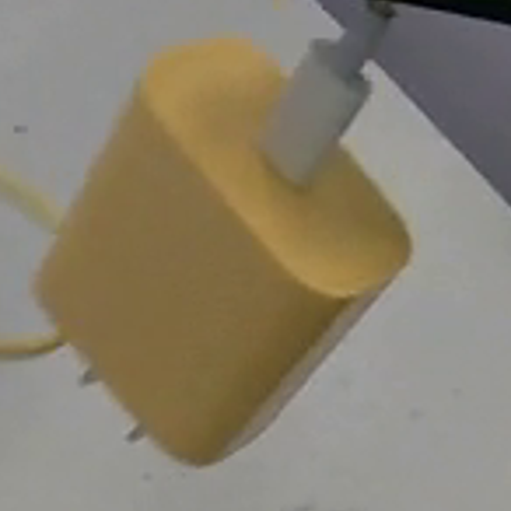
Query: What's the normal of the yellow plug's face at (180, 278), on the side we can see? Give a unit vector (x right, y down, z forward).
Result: (-0.51, 0.27, -0.82)
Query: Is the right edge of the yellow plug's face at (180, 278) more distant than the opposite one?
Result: no
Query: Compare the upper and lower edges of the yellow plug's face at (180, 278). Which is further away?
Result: lower
